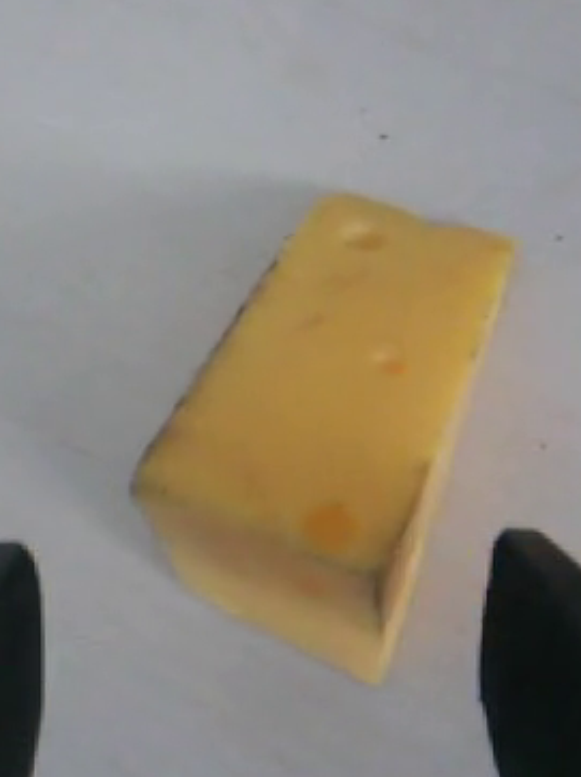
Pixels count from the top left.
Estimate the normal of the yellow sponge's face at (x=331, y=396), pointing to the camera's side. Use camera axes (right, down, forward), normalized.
[0.10, -0.61, -0.79]
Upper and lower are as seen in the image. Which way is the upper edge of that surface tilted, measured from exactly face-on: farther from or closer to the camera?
Farther.
